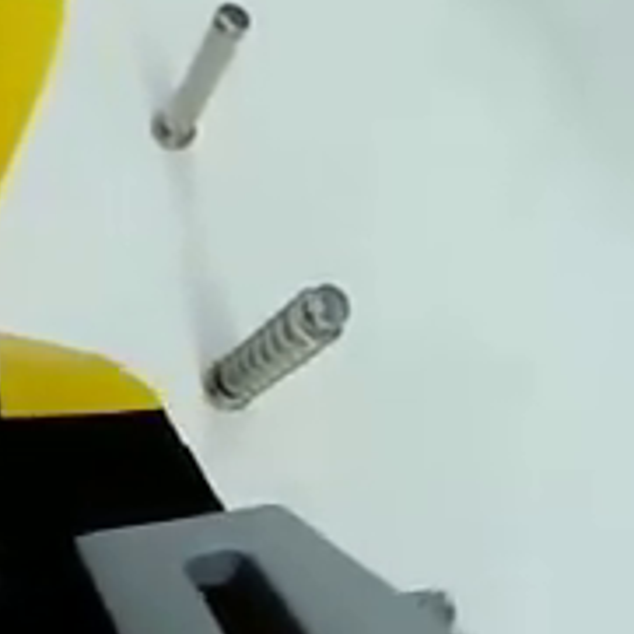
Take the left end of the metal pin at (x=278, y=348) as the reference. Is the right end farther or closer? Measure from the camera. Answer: Closer.
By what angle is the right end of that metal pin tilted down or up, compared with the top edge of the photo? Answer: 38° up.
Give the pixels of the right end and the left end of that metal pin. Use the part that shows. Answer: (x=343, y=294) and (x=210, y=398)
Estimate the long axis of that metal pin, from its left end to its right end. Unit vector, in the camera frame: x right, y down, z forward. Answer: (0.51, -0.40, -0.76)
